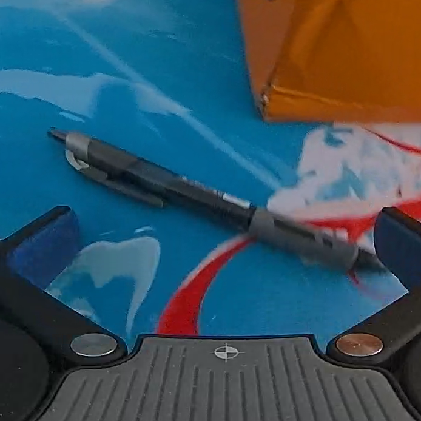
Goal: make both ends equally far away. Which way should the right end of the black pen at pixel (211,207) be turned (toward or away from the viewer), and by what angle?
Turn it 5 degrees away from the viewer
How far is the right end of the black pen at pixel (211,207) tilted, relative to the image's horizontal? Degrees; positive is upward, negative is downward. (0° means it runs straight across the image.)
-21
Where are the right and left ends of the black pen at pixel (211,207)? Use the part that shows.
(380,266) and (47,137)
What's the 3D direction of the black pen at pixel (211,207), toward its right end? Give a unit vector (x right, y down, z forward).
[0.93, 0.37, -0.08]
